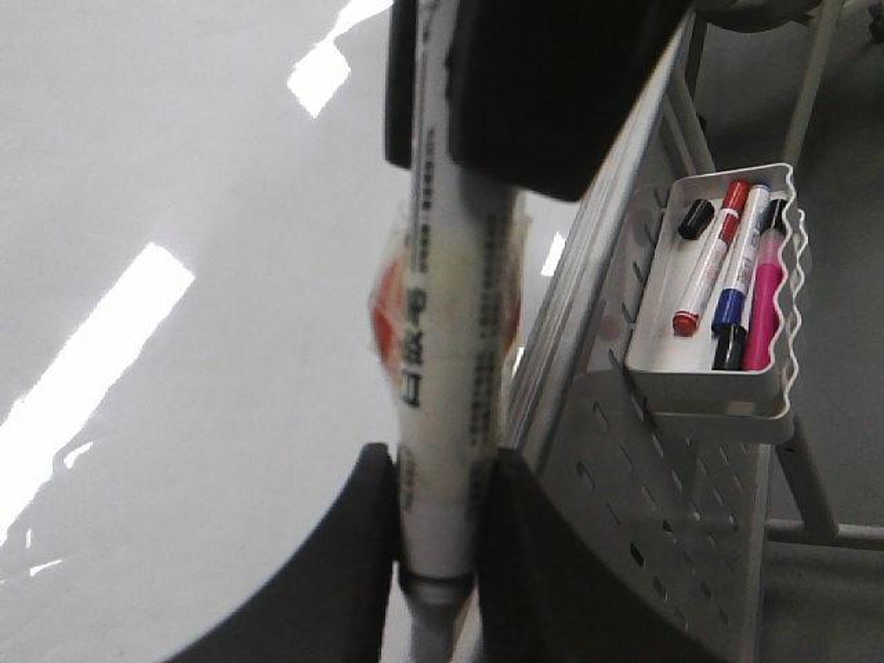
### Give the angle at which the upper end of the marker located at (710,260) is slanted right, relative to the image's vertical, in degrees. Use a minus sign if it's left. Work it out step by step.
Ends: upper (744,181); lower (679,336)
Result: 23

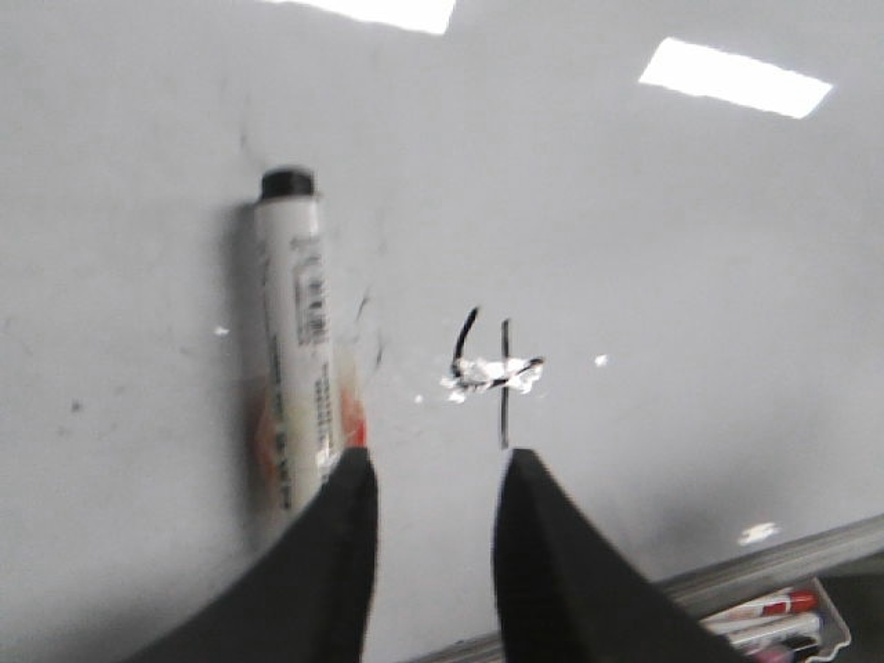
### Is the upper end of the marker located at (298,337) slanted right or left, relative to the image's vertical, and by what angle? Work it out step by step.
Ends: upper (279,168); lower (316,509)
Result: 6 degrees left

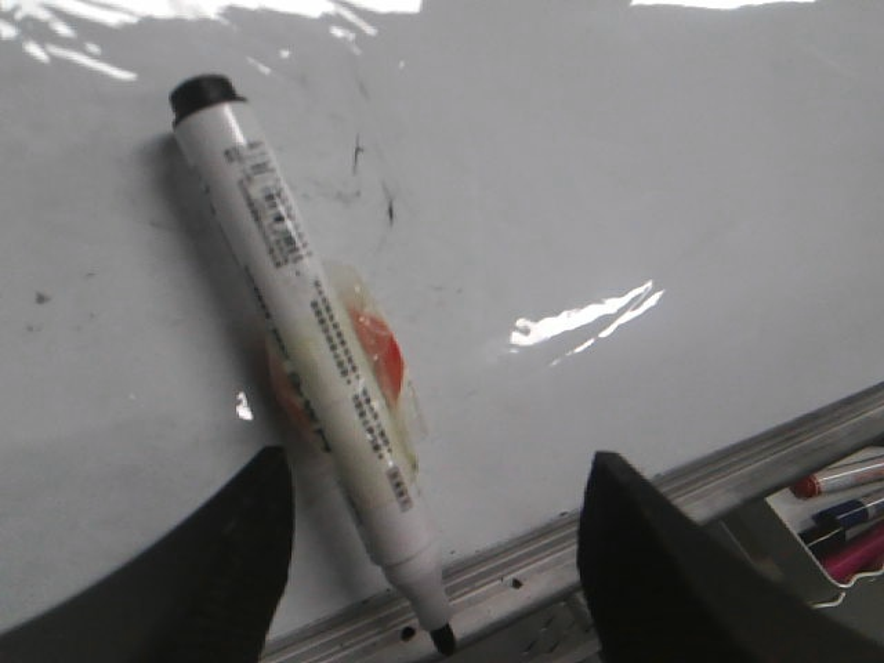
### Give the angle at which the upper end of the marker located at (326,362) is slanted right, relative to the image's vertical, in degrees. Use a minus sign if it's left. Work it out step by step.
Ends: upper (196,77); lower (454,650)
Result: -24

